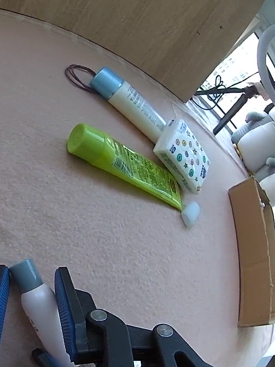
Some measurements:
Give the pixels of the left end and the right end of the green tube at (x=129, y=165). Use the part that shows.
(x=69, y=134) and (x=186, y=201)
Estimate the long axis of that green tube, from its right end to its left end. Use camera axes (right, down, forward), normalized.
(-0.63, -0.32, -0.71)
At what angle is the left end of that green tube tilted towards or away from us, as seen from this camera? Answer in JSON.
{"direction": "towards", "degrees": 46}
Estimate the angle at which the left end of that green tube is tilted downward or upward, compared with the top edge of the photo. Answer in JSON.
{"direction": "up", "degrees": 30}
